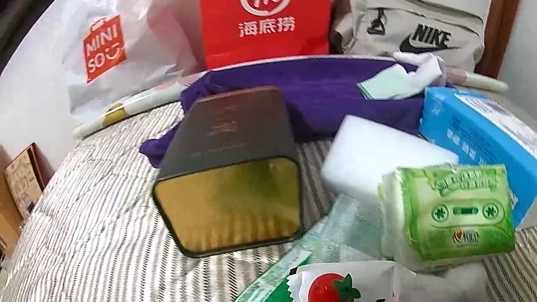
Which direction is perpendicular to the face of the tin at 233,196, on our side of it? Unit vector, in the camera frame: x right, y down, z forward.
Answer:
(0.04, 0.50, -0.86)
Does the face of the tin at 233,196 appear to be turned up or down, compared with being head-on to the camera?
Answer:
down
